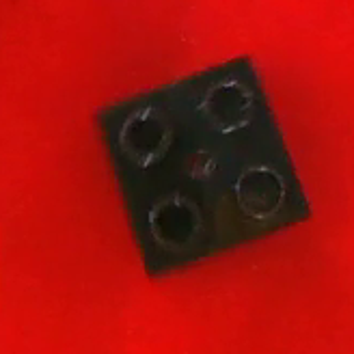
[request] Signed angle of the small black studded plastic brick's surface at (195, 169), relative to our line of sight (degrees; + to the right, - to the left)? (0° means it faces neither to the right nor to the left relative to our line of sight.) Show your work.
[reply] Normal (right, down, forward): [-0.06, 0.01, -1.00]
Result: -2
